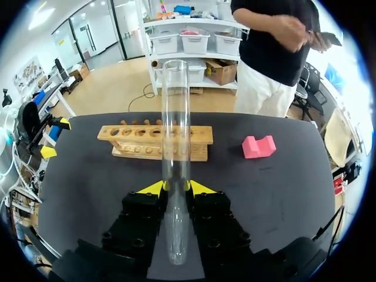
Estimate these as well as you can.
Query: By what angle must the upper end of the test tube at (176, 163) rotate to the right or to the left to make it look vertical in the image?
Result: Turn it 1° right.
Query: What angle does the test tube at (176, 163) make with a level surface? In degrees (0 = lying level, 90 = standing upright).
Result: 27°.
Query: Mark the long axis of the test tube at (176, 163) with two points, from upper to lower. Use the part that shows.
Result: (176, 60) and (178, 264)
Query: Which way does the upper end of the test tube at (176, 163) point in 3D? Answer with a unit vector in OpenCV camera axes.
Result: [-0.02, -1.00, 0.09]
